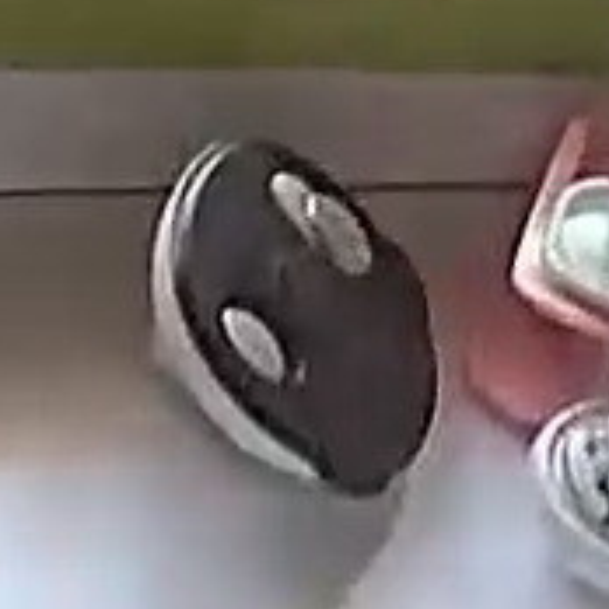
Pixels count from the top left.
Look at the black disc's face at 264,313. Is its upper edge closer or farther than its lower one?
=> Farther
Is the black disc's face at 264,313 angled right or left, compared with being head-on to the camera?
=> Right
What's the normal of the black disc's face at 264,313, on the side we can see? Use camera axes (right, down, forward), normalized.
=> x=0.66, y=-0.48, z=-0.58
